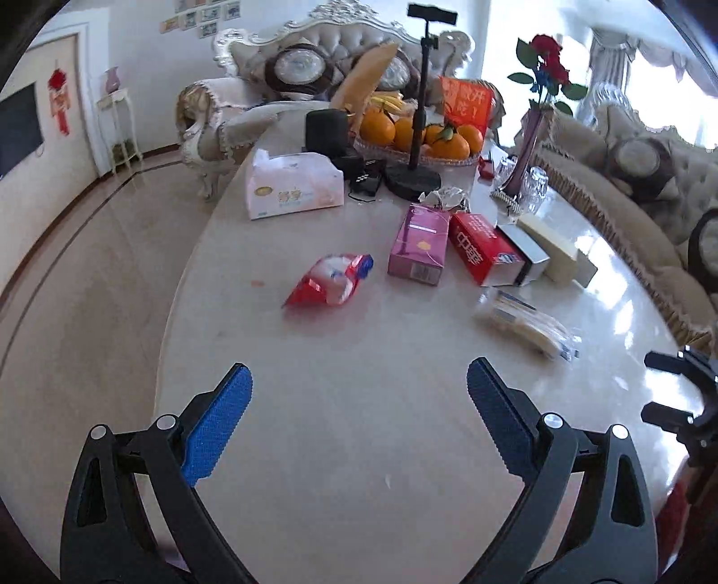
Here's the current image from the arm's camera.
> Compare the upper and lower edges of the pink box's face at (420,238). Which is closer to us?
Lower.
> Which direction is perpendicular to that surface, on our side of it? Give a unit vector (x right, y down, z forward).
[0.04, -0.68, -0.73]
